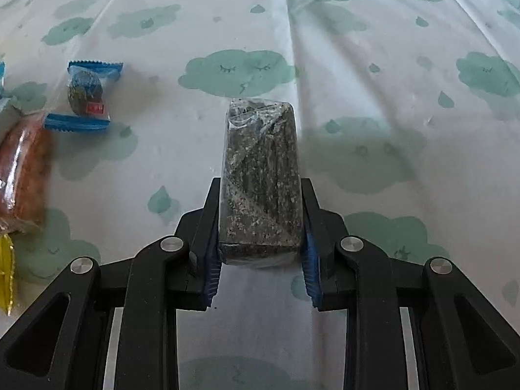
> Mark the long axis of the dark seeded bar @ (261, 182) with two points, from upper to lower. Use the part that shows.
(258, 98) and (264, 265)
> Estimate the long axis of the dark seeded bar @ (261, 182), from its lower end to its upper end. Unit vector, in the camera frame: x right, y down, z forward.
x=-0.03, y=-0.93, z=0.38
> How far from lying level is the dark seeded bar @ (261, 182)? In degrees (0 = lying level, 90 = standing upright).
2 deg
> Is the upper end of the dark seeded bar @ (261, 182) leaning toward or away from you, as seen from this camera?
away
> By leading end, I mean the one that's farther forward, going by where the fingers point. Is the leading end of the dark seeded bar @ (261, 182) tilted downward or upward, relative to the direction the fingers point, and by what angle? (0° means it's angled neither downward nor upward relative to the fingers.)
37 deg up
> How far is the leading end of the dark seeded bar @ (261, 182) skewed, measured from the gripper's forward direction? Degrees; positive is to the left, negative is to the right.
2
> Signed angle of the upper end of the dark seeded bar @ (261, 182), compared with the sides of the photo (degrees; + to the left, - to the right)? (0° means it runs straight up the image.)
2
